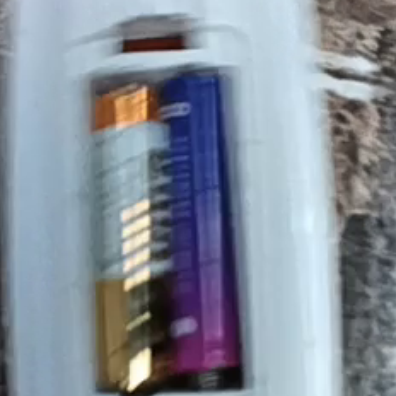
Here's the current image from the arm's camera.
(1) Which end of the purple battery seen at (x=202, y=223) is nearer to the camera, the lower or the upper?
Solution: the lower end
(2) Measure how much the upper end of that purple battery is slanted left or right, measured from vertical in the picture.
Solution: left by 3°
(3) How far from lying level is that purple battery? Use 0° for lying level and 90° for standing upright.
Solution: 0°
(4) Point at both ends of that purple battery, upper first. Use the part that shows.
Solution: (x=194, y=73) and (x=208, y=373)
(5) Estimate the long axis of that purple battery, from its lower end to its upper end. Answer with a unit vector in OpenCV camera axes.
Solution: [-0.04, -0.98, 0.21]
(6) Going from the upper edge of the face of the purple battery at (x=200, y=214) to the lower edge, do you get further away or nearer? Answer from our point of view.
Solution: nearer
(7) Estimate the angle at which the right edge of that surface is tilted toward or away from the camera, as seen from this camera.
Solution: 0°
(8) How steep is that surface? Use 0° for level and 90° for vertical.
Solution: 2°
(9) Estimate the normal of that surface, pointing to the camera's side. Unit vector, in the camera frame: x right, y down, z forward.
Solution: [0.00, -0.21, -0.98]
